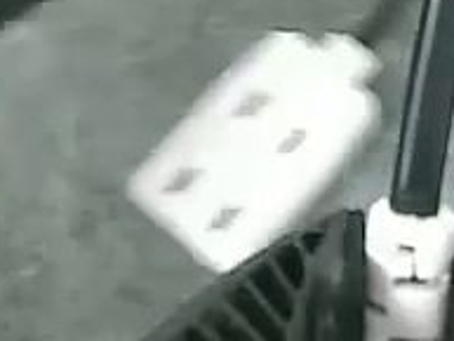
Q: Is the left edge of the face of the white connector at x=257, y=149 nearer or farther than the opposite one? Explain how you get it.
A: Normal (right, down, forward): x=-0.20, y=-0.13, z=-0.97
Result: Farther
